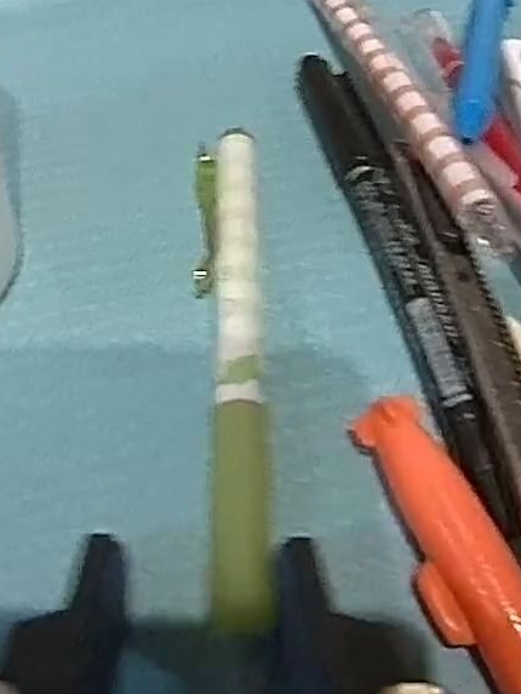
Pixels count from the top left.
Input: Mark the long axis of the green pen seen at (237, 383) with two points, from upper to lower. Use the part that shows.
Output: (226, 130) and (245, 636)
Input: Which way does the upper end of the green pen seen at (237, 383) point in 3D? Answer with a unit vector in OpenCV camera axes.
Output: (-0.05, -0.85, 0.53)
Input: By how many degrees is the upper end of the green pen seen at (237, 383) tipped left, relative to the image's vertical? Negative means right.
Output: 2
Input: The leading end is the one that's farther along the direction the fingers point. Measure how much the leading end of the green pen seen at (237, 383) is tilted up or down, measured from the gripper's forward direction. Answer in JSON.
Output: {"direction": "up", "degrees": 45}
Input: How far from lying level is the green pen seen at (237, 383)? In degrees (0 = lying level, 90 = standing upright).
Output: 1°
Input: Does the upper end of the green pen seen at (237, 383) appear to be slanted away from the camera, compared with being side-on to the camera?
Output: yes
